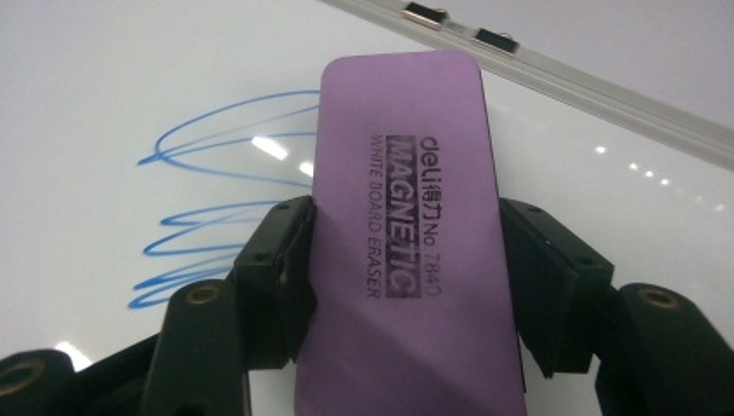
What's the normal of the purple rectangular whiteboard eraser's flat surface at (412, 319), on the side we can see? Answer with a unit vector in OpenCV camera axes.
[-0.06, -0.34, -0.94]
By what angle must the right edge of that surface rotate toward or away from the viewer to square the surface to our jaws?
turn it 4 degrees away from the viewer
